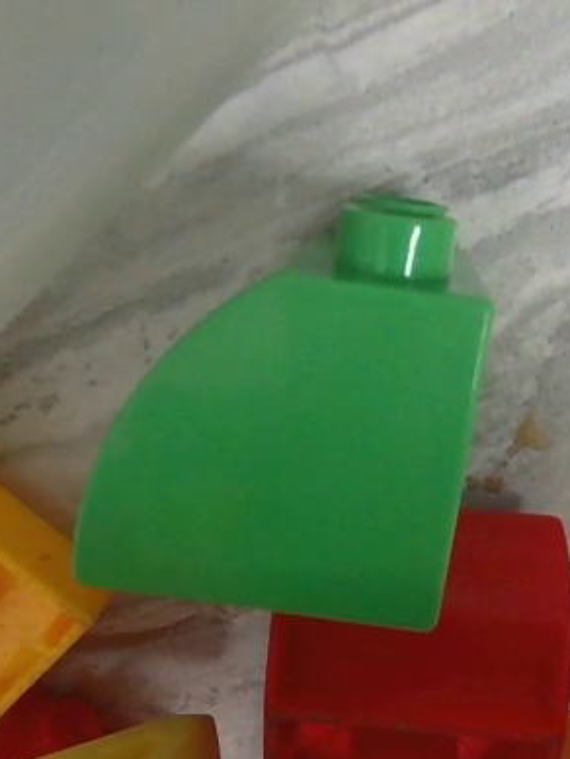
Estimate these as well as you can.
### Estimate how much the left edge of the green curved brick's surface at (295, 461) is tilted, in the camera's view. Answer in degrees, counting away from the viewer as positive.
7

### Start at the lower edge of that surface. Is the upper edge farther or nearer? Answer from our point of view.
nearer

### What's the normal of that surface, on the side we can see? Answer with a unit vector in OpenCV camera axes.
x=-0.13, y=0.27, z=-0.95

